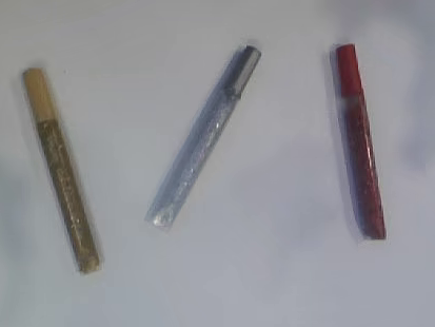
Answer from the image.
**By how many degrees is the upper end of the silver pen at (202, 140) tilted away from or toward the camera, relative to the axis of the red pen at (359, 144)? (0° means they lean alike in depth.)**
7 deg away from the camera

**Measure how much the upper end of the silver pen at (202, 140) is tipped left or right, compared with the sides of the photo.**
28 deg right

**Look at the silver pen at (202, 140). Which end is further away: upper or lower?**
the upper end

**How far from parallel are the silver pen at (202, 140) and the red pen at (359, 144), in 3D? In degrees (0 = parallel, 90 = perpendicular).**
39 deg

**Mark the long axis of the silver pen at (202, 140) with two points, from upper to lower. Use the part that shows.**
(252, 46) and (156, 226)

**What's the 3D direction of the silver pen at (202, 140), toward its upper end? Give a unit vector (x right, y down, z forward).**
(0.46, -0.87, 0.18)

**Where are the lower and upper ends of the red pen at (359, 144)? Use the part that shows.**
(374, 240) and (345, 45)

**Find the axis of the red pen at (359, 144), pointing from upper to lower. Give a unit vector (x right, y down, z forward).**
(0.18, 0.98, -0.03)

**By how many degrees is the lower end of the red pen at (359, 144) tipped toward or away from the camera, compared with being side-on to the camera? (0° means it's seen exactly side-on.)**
1 deg toward the camera

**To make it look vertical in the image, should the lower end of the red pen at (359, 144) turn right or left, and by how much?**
turn it 8 deg left

